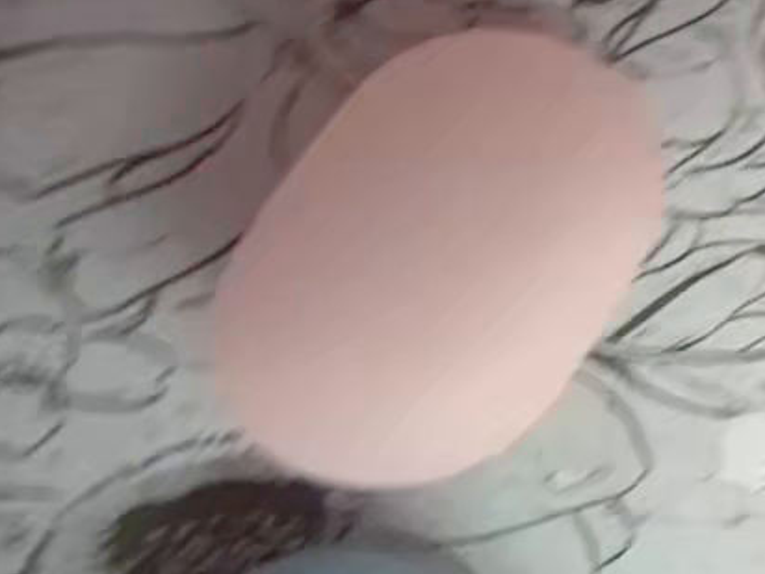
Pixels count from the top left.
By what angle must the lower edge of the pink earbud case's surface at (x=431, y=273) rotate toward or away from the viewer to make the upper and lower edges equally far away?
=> turn it toward the viewer by 5°
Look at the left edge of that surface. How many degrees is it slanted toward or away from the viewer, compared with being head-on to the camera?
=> away by 3°
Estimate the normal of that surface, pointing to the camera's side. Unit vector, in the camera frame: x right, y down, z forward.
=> x=-0.08, y=0.10, z=-0.99
